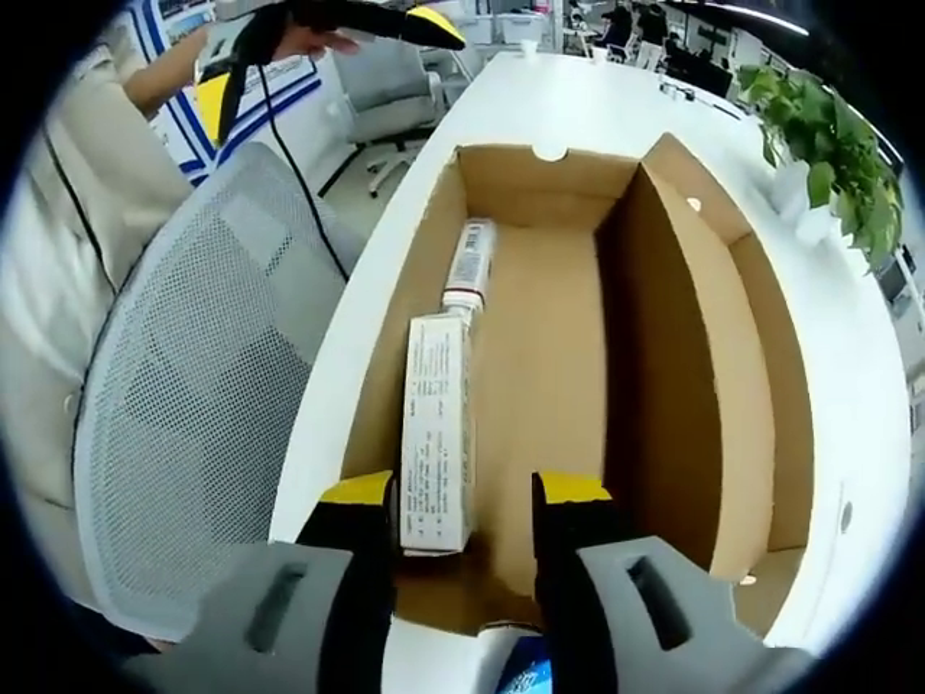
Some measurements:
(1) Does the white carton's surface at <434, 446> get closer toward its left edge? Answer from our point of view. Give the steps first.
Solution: Normal (right, down, forward): x=-0.09, y=-0.44, z=-0.89
Result: no
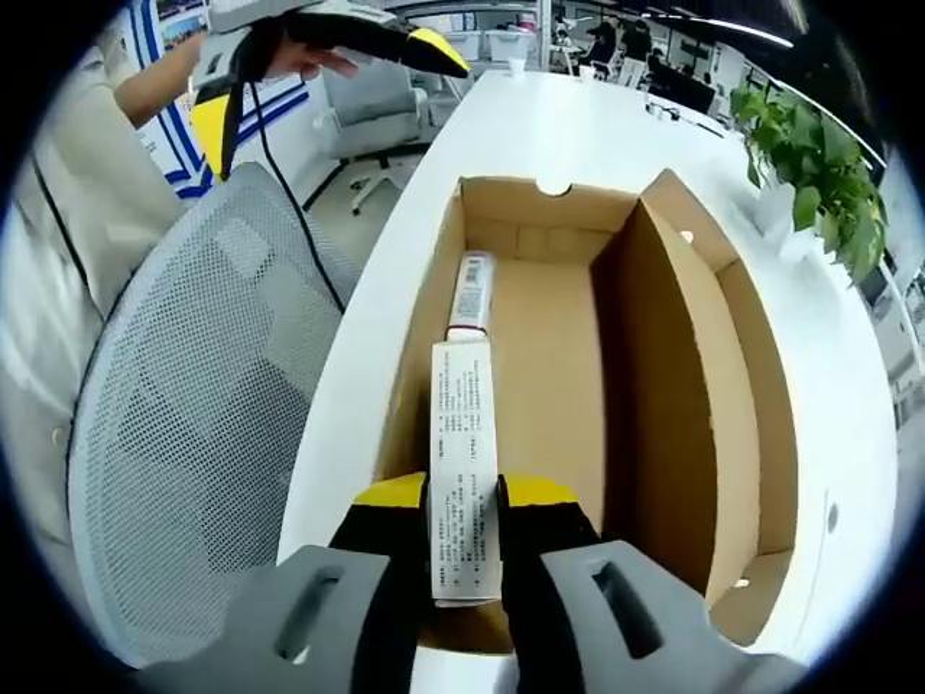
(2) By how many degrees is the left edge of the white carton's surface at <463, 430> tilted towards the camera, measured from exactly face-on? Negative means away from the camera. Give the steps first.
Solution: Normal (right, down, forward): x=-0.03, y=-0.51, z=-0.86
Result: -2
